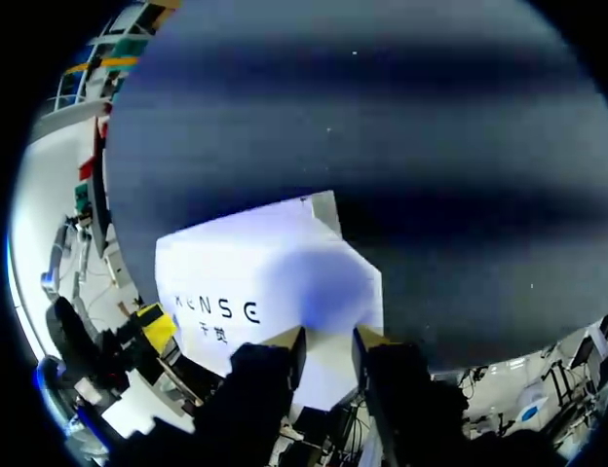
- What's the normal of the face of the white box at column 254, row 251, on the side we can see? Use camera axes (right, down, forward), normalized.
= x=-0.42, y=0.08, z=-0.90
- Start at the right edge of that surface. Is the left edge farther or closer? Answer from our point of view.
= farther
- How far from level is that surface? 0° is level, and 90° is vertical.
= 13 degrees
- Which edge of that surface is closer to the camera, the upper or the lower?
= the upper edge
